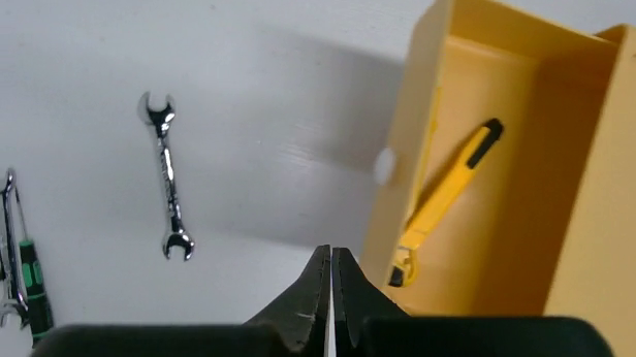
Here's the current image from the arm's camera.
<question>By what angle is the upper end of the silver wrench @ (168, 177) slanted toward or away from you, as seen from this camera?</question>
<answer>2 deg toward.</answer>
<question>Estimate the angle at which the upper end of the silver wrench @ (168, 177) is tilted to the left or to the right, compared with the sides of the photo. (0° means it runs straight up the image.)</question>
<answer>8 deg left.</answer>
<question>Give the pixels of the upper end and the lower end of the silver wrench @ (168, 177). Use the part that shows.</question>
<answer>(156, 91) and (180, 261)</answer>
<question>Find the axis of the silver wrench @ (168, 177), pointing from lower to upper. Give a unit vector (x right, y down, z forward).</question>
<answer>x=-0.10, y=-0.99, z=-0.08</answer>
